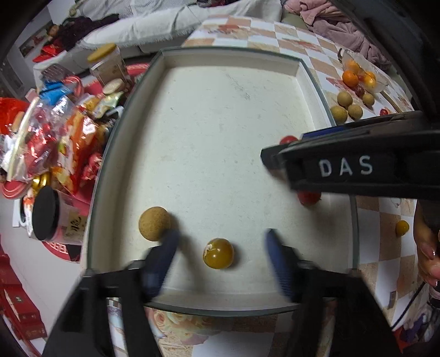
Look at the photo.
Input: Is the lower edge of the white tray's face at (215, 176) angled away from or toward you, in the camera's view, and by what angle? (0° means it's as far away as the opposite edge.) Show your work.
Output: Normal (right, down, forward): (0.01, -0.37, -0.93)
Result: Toward me by 22 deg.
